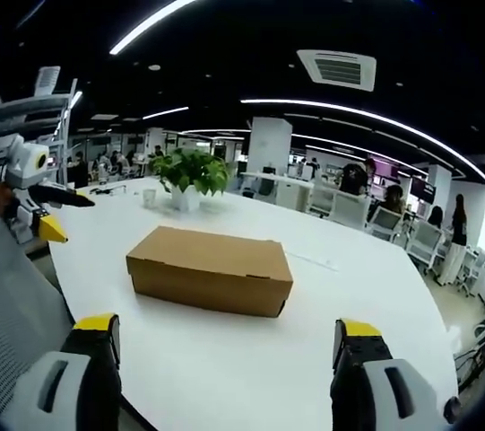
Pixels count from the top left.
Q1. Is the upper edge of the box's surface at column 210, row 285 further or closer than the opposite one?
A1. Closer

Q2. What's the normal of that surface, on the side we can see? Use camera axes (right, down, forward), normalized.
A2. (-0.03, 0.32, -0.95)

